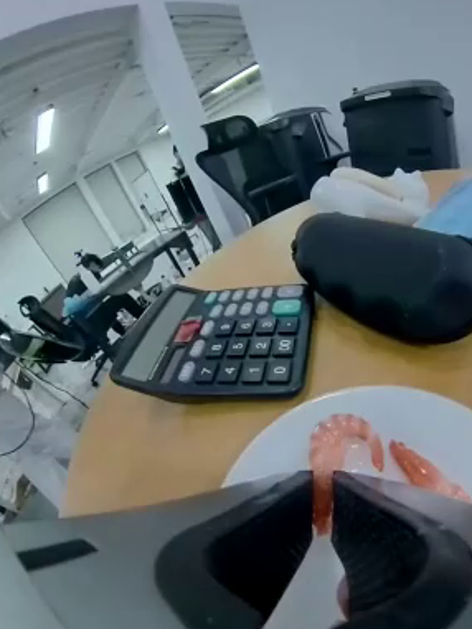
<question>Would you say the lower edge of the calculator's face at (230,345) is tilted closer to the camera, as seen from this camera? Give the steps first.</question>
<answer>Normal (right, down, forward): x=-0.32, y=-0.75, z=-0.59
Result: Yes</answer>
